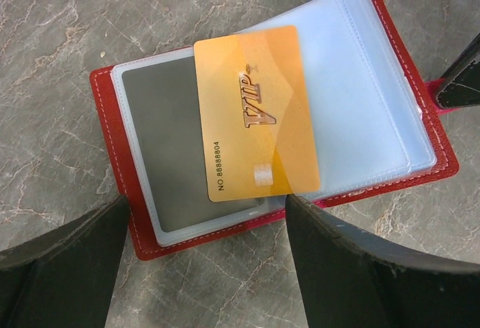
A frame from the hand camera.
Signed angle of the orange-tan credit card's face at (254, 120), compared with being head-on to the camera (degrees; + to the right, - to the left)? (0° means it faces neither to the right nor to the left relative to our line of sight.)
7
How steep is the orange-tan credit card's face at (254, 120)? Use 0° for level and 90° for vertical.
7 degrees
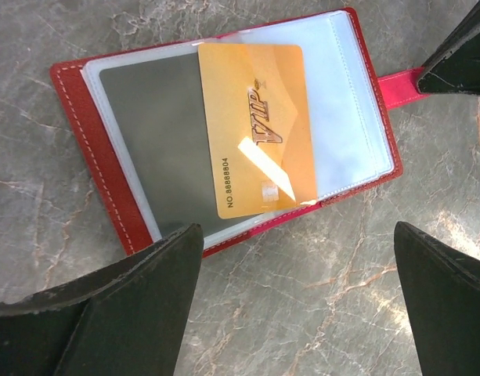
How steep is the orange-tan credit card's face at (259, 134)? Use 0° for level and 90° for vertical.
3 degrees
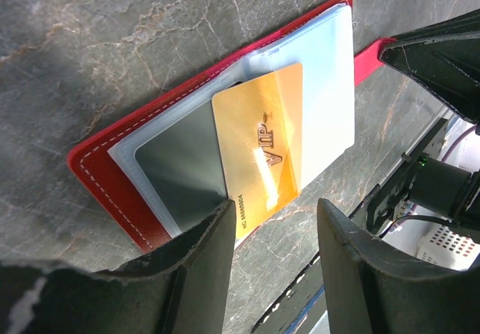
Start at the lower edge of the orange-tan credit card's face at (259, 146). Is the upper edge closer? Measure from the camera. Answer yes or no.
yes
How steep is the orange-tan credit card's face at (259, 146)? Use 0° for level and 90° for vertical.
2 degrees
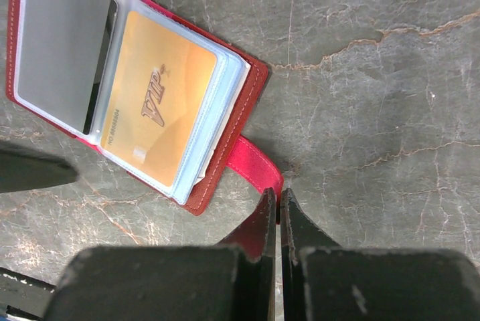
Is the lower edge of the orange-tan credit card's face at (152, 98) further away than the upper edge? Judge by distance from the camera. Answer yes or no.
yes
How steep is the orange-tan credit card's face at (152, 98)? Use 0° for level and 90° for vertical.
1 degree
